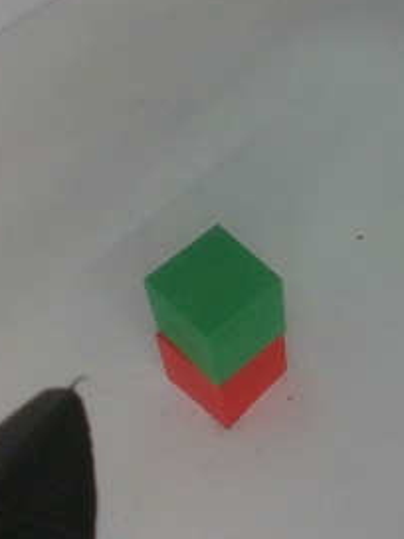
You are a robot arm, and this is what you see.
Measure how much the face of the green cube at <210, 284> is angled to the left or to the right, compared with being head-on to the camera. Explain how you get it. Normal (right, down, forward): (-0.10, -0.50, -0.86)
Result: 6° to the left
